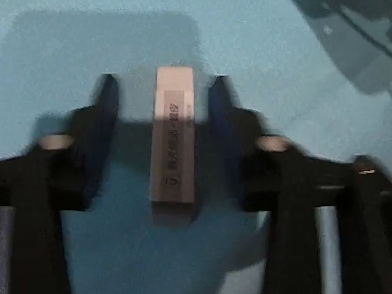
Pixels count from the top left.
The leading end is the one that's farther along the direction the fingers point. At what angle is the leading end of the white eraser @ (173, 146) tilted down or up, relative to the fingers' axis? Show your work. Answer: Ends: upper (176, 67); lower (170, 225)
Axis, lower to upper (right, down, forward): x=0.00, y=-0.95, z=0.32
Fingers: x=-0.09, y=-0.66, z=0.75
Result: 30° up.
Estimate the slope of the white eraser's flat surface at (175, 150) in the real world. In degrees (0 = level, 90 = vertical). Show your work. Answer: Normal (right, down, forward): x=0.07, y=-0.33, z=-0.94
Up: x=0.13, y=-0.11, z=-0.98
Result: 13°.
